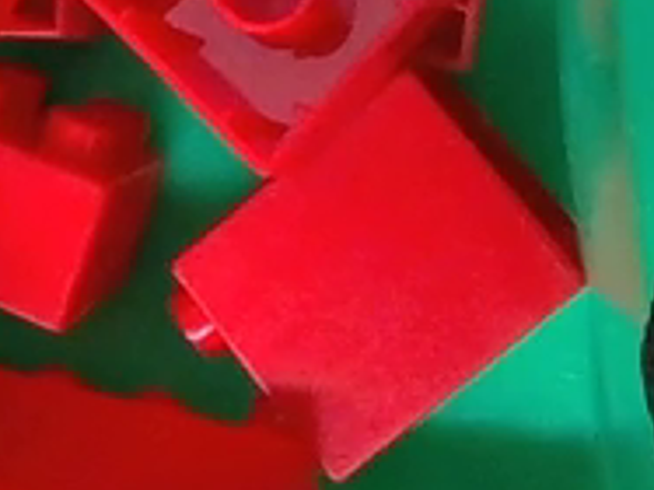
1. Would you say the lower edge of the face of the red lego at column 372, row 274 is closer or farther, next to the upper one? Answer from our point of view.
farther
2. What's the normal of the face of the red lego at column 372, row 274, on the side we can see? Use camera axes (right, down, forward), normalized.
x=-0.15, y=0.21, z=-0.97
